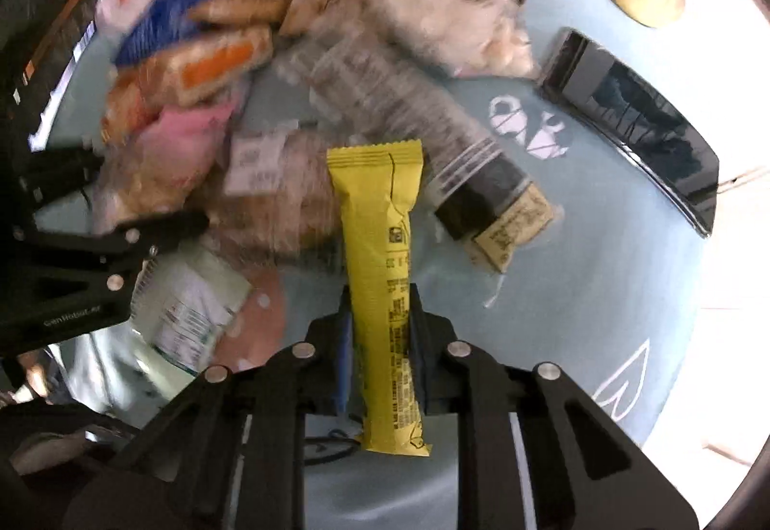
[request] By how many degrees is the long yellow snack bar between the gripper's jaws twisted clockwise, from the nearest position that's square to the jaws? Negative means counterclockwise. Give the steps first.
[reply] Ends: upper (x=369, y=142); lower (x=394, y=458)
Axis, lower to upper (right, down, forward): [-0.07, -0.99, -0.12]
Fingers: [-0.01, -0.40, 0.92]
Result: -5
